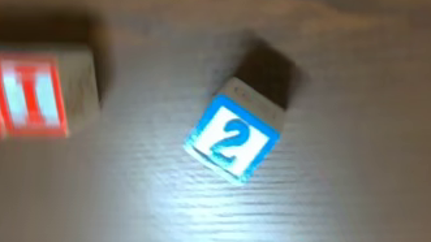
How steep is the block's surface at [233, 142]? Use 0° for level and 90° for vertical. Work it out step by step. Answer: Normal (right, down, forward): (-0.21, 0.29, -0.93)
Up: (-0.21, 0.30, -0.93)
Result: 1 deg
